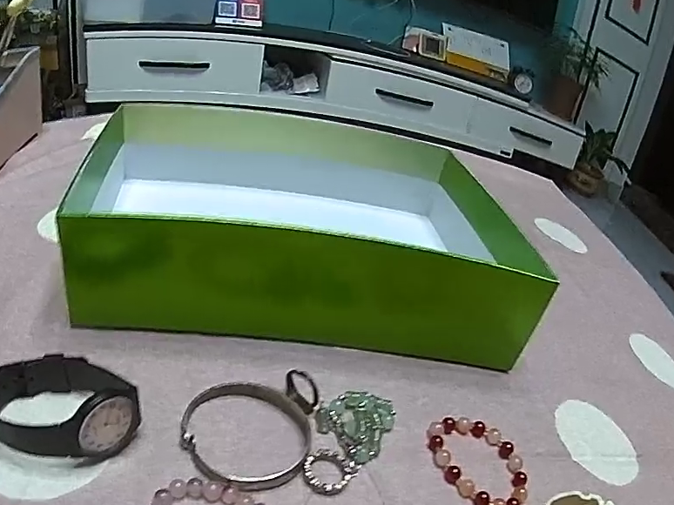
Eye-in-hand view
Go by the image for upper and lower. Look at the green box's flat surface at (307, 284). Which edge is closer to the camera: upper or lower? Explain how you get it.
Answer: Normal (right, down, forward): x=0.15, y=0.53, z=-0.83
Result: The upper edge
